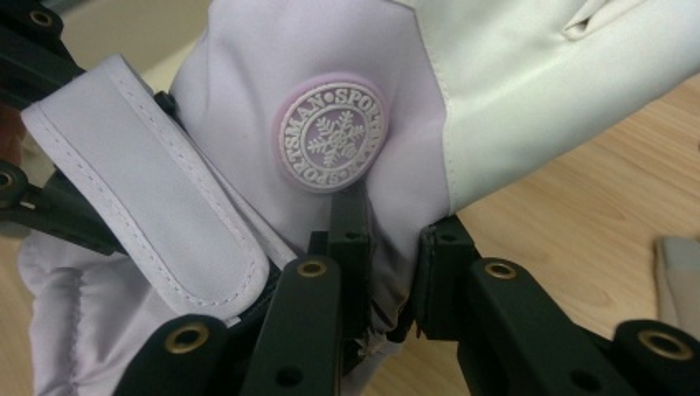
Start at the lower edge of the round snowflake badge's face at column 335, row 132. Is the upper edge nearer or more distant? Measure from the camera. nearer
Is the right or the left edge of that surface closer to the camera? the left edge
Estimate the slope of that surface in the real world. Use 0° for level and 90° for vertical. 61 degrees
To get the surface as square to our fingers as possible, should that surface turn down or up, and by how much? turn it up by 12 degrees
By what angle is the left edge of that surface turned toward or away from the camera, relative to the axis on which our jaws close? toward the camera by 11 degrees
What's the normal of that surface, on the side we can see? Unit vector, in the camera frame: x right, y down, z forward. [0.19, 0.49, -0.85]
